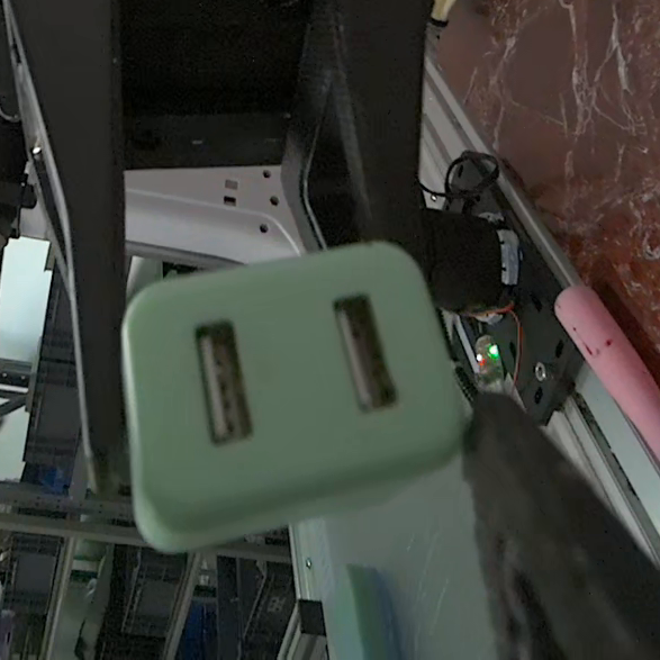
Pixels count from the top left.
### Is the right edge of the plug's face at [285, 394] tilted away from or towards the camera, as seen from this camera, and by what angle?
8° away.

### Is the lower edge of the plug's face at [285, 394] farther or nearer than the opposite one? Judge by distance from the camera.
Nearer.

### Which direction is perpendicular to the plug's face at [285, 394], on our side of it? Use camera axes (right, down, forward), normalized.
x=0.18, y=-0.24, z=-0.95

